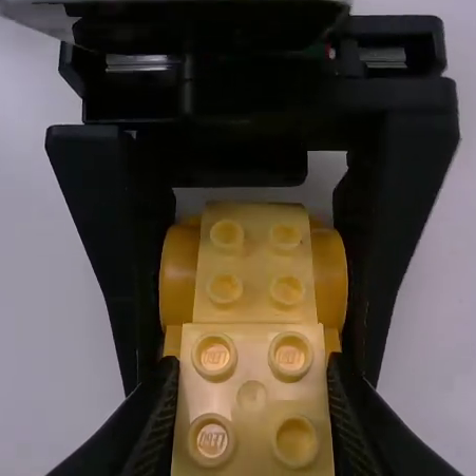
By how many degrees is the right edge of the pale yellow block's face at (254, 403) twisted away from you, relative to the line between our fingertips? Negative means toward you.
-1
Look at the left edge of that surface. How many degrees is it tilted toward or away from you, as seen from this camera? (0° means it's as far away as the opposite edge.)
2 degrees away from me
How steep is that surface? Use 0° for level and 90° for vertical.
7 degrees
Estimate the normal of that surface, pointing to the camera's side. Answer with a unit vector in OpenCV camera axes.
x=-0.07, y=-0.46, z=-0.88
